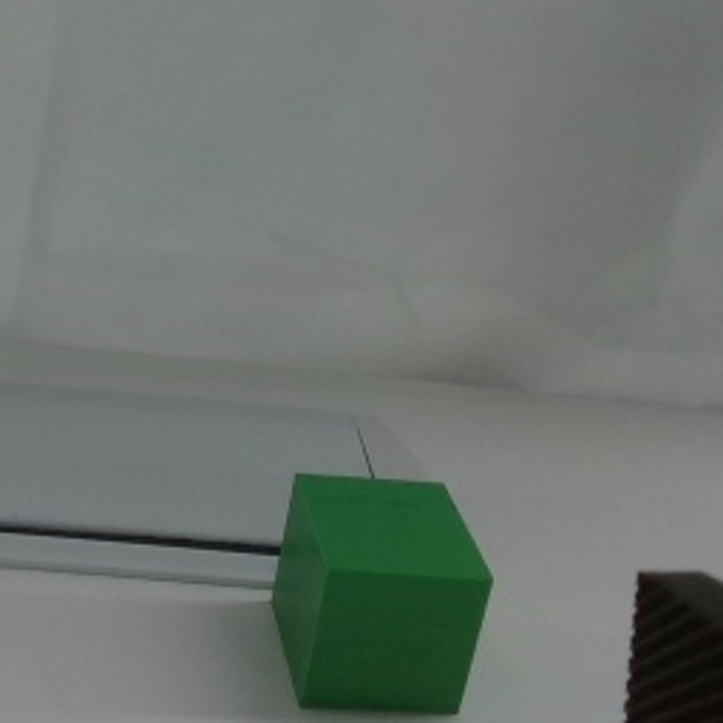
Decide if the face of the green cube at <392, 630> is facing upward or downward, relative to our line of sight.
downward
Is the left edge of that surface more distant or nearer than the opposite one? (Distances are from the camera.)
nearer
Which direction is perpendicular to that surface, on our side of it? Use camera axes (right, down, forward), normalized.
x=0.14, y=0.55, z=-0.83
